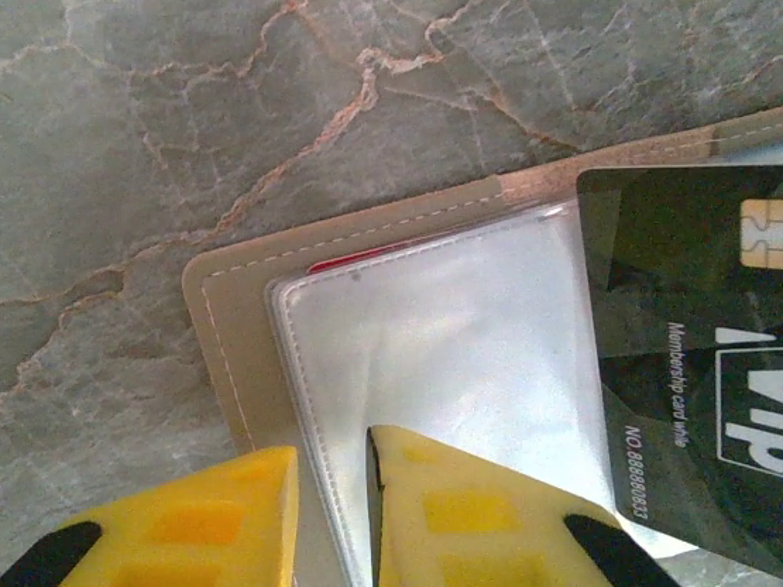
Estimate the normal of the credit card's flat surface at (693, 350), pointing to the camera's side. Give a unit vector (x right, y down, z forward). x=-0.71, y=0.40, z=-0.58
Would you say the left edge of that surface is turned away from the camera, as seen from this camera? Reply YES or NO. YES
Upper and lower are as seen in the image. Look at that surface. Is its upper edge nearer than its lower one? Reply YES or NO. YES
